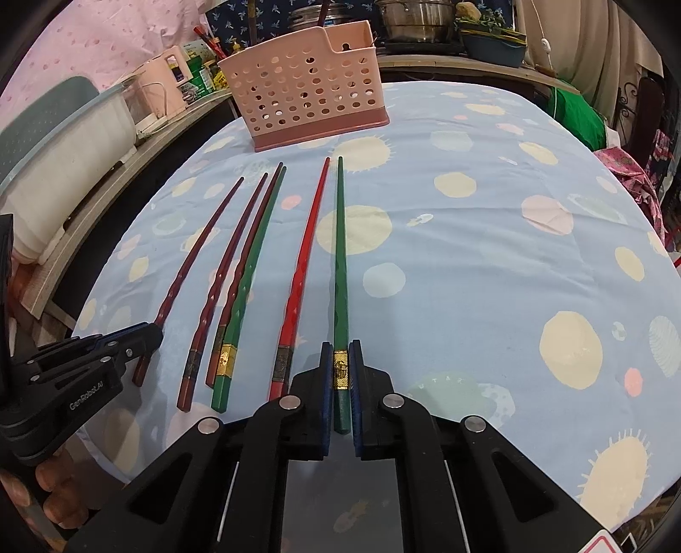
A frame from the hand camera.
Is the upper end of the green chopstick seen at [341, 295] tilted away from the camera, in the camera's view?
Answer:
yep
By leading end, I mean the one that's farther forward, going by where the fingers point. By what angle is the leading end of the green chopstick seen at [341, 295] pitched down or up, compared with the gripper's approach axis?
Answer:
up by 37°
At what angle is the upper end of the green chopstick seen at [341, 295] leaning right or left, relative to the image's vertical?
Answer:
left by 1°
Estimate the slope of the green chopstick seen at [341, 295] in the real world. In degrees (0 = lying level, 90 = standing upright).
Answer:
3°
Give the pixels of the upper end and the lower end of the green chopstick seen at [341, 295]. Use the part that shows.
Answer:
[339, 156] and [342, 434]
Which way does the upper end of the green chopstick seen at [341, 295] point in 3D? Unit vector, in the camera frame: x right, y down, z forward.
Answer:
x=-0.01, y=-0.77, z=0.64
